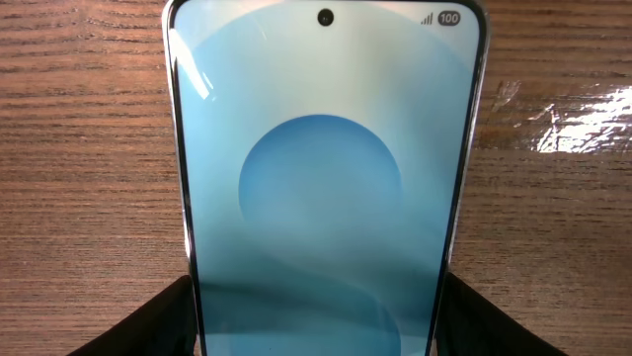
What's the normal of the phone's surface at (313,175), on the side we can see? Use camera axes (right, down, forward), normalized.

(0.00, 0.30, -0.95)

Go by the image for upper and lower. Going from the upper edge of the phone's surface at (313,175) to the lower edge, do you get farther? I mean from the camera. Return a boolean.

true

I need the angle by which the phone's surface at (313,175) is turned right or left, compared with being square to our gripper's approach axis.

0 deg

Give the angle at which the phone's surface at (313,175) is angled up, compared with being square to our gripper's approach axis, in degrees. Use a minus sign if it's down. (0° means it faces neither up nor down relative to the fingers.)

9

